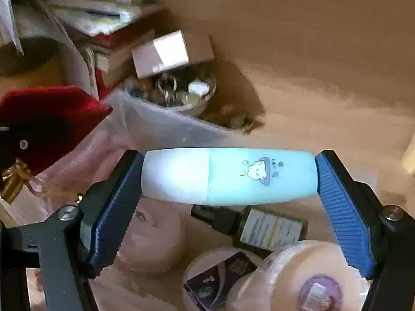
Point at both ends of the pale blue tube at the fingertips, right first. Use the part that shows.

(318,176) and (141,172)

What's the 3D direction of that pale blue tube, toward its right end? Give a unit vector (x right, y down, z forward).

[0.99, 0.03, -0.11]

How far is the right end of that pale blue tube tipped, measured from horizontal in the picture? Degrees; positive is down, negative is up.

1

